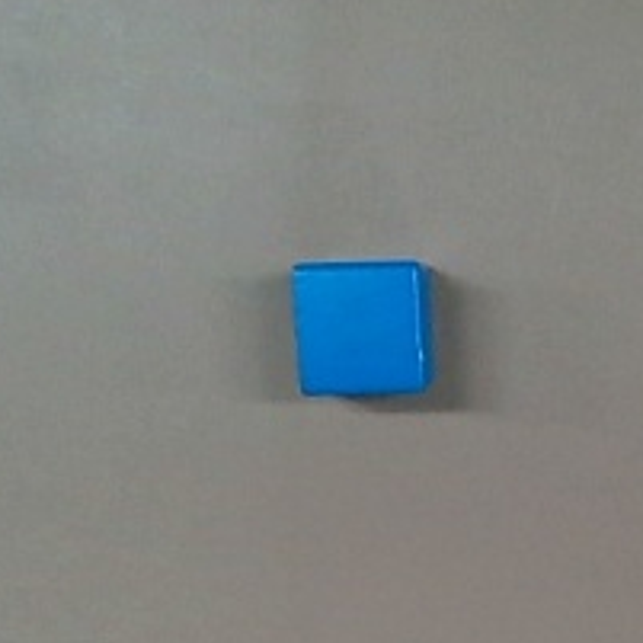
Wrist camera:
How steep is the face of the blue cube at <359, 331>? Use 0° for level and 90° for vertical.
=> 2 deg.
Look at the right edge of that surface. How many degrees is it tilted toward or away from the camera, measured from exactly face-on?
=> Toward by 9 deg.
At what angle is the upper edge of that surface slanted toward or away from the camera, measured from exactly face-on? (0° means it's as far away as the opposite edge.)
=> Toward by 3 deg.
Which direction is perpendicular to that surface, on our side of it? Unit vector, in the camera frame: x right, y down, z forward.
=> (-0.19, 0.04, -0.98)
